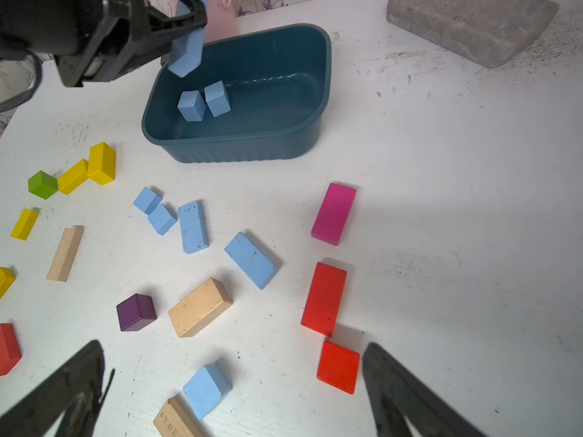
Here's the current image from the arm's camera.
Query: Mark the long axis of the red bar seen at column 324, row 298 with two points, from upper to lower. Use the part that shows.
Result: column 332, row 266 and column 315, row 331
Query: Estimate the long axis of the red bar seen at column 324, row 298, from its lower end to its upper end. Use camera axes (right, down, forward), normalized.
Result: x=0.30, y=-0.89, z=0.35
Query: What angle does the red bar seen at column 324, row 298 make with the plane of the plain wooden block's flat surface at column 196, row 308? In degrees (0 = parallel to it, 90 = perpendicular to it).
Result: 1°
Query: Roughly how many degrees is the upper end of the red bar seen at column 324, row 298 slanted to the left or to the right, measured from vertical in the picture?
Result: right by 15°
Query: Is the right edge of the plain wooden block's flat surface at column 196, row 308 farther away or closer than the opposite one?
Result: closer
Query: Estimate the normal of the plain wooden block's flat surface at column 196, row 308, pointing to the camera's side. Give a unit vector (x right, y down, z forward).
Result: x=-0.10, y=-0.37, z=-0.92
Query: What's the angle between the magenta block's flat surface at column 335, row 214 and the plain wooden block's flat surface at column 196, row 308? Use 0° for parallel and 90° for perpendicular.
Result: 2°
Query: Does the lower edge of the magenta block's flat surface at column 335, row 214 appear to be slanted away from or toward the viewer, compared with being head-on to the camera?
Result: toward
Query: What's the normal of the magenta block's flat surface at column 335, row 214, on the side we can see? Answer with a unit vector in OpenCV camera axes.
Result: x=-0.07, y=-0.36, z=-0.93
